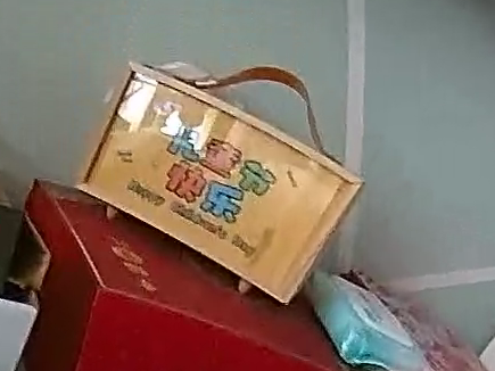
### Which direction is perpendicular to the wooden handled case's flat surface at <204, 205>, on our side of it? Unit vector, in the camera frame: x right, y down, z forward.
(-0.20, 0.02, -0.98)

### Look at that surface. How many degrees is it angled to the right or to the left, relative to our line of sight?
15° left.

